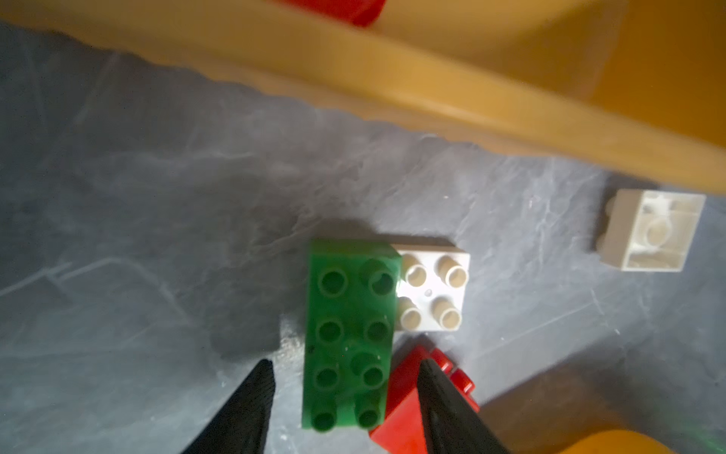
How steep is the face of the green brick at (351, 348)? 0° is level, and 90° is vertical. 0°
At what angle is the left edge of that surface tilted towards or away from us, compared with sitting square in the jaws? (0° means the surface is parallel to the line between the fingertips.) towards by 7°
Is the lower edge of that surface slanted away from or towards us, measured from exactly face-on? away
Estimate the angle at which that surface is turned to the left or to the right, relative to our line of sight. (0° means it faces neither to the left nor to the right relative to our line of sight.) right by 10°
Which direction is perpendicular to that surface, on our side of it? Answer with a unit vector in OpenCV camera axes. [0.18, 0.18, -0.97]
